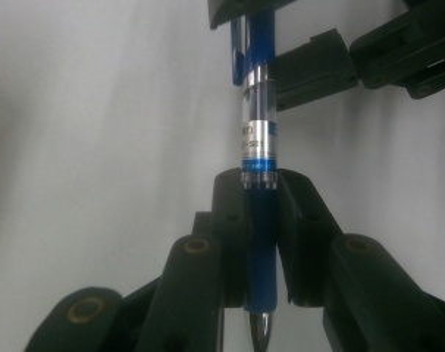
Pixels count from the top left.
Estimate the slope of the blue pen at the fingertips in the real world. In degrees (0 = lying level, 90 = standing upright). 7 deg
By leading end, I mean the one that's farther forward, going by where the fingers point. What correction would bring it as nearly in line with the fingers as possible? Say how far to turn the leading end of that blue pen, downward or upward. Turn it downward by 69 deg
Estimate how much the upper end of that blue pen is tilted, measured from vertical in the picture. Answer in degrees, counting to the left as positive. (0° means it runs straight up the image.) 1
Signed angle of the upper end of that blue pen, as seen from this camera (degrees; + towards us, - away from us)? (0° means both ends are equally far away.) -3
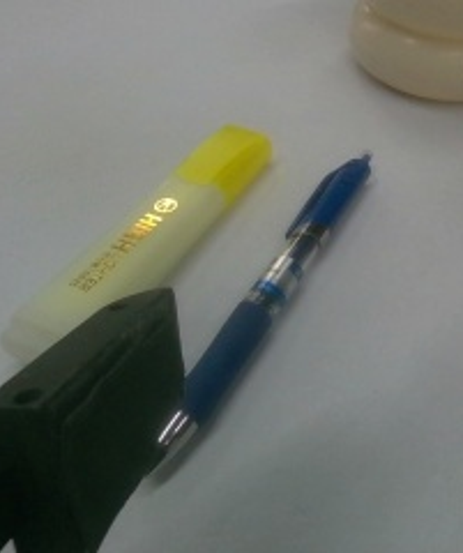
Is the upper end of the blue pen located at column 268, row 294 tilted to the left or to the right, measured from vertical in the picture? To the right
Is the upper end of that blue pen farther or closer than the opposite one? Farther
